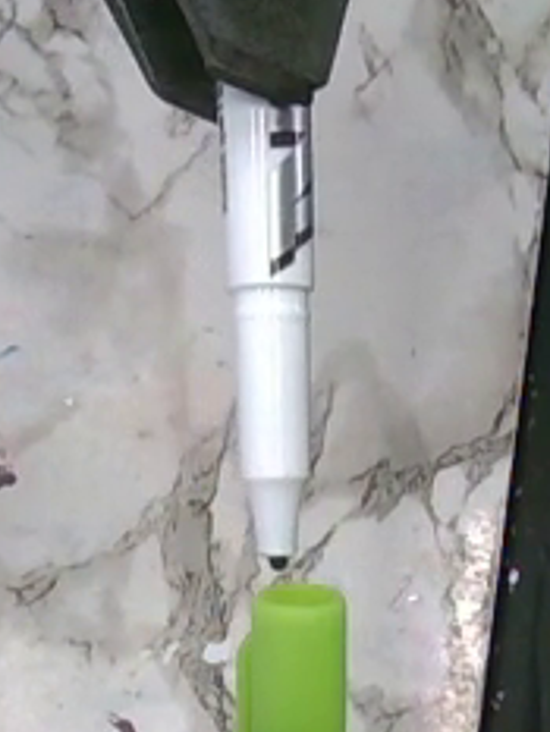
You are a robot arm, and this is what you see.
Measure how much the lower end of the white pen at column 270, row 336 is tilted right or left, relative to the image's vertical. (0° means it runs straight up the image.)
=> right by 1°
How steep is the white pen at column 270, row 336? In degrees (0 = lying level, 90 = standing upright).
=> 25°
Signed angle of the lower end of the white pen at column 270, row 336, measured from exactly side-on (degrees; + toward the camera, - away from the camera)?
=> 4
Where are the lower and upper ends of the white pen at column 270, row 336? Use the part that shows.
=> column 276, row 567 and column 265, row 86
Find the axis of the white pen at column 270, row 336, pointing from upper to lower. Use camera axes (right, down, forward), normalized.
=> (0.02, 1.00, -0.04)
